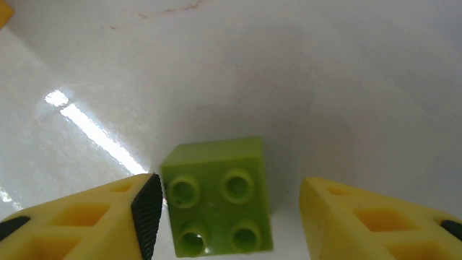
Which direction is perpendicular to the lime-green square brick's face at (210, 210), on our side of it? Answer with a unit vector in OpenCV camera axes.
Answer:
x=-0.09, y=0.23, z=-0.97
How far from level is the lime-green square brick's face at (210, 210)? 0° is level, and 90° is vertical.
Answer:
2 deg.
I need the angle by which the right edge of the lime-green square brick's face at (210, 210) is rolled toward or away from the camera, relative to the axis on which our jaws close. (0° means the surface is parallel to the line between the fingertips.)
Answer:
Toward by 5 deg.
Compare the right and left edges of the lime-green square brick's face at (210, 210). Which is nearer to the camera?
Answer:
Right.
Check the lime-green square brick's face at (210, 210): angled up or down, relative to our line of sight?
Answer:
Down.
